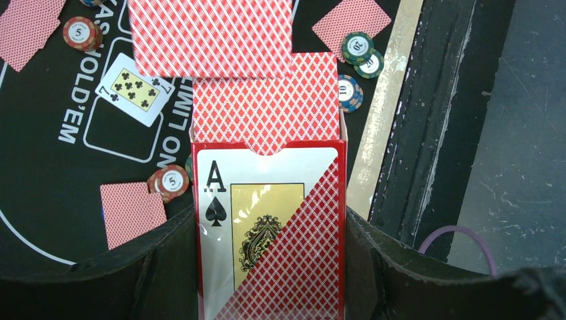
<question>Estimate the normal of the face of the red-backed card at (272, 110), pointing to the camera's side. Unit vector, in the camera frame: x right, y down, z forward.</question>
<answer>(-0.02, -0.06, -1.00)</answer>
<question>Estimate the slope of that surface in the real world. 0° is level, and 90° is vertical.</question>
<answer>2 degrees</answer>
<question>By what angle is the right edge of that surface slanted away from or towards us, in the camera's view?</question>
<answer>Towards by 3 degrees</answer>
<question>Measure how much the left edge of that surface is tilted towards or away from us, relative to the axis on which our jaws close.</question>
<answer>Away by 1 degree</answer>
